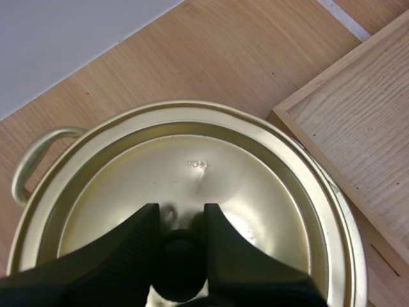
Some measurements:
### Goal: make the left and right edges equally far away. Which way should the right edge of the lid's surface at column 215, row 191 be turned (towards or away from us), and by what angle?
0 degrees

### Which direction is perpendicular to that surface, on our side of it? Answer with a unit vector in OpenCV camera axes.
x=-0.04, y=-0.20, z=-0.98

